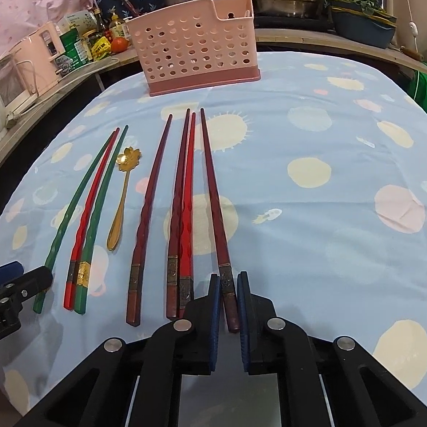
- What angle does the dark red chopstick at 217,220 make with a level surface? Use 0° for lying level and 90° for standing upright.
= 0 deg
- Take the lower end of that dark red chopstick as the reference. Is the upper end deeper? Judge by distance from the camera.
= yes
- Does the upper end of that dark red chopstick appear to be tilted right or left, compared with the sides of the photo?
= left
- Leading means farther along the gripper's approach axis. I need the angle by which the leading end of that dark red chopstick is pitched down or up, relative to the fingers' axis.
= 40 deg up
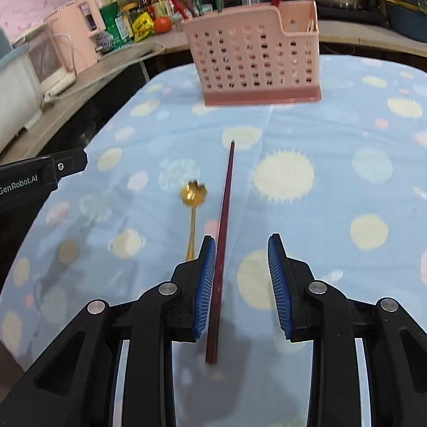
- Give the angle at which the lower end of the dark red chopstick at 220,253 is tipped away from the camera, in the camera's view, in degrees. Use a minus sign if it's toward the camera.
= -31
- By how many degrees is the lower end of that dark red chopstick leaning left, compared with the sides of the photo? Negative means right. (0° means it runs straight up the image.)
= 6
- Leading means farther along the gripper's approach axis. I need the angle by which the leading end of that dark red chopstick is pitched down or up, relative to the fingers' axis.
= 34 deg up
